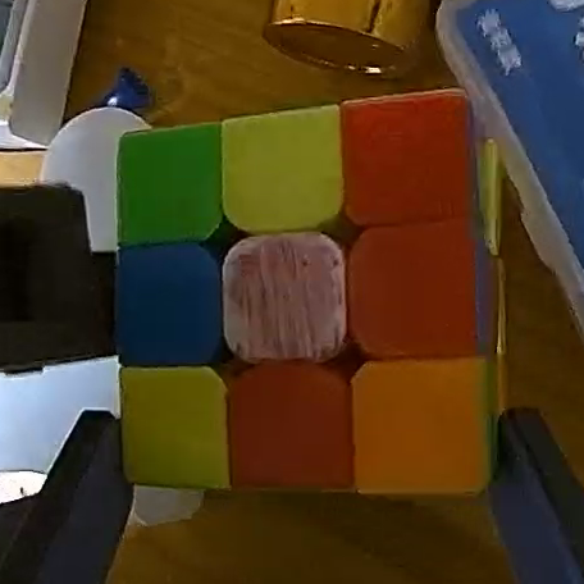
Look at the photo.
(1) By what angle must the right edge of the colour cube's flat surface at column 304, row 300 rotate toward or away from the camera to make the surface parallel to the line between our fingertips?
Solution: Turn it away from the camera by 16°
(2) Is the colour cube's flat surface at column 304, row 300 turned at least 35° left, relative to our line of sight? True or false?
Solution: False
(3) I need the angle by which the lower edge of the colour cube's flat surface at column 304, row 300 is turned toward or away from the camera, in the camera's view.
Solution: Toward the camera by 3°
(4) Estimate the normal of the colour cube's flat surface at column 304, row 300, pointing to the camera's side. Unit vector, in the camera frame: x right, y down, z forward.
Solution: (-0.30, -0.07, -0.95)
